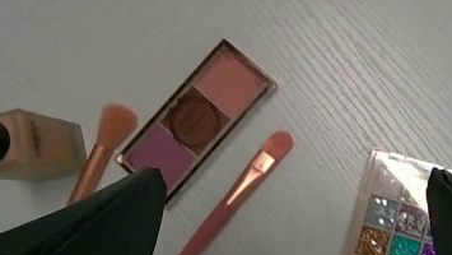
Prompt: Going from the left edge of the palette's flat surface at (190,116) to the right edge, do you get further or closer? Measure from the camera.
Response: closer

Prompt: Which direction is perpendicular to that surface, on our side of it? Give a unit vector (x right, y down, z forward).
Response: x=-0.25, y=-0.15, z=-0.96

